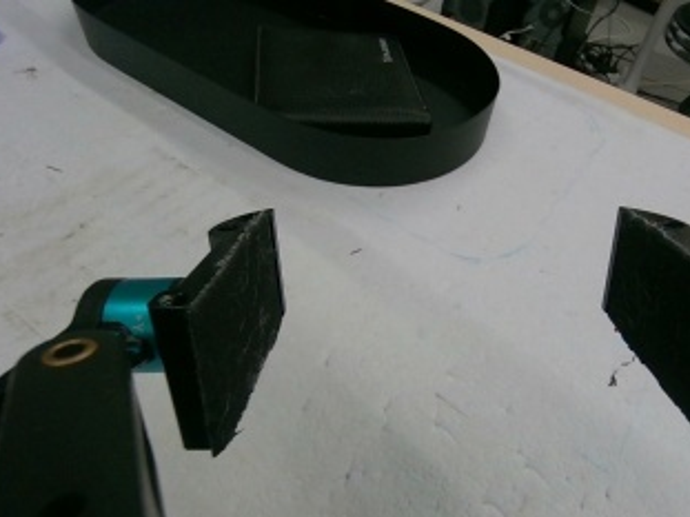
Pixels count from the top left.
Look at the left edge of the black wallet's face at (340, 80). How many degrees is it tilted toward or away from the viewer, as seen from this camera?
toward by 5°
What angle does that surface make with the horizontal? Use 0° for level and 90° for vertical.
0°
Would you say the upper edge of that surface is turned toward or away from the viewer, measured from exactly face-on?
away
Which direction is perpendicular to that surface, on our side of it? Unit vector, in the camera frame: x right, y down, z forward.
x=0.03, y=-0.66, z=-0.75
